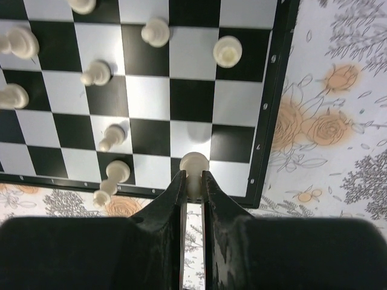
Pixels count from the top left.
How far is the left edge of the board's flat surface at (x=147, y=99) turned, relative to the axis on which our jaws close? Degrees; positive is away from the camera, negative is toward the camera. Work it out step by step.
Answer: Normal (right, down, forward): x=-0.11, y=0.44, z=-0.89
Line between the fingertips: x=1.00, y=-0.01, z=-0.01
Result: 6
